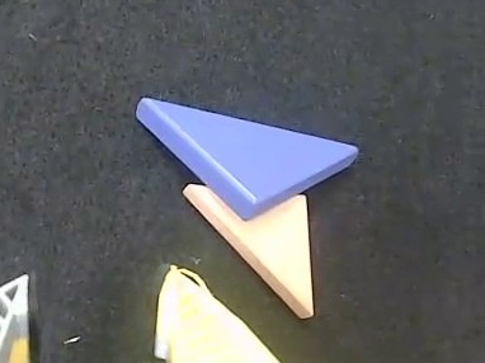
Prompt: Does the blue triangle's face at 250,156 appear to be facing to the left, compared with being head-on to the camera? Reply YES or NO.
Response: NO

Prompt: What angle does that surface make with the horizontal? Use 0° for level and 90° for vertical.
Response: 19 degrees

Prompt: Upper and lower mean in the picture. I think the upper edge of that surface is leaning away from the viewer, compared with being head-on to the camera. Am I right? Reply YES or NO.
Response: YES

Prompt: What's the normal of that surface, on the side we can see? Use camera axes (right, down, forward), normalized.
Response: [0.36, -0.58, -0.73]

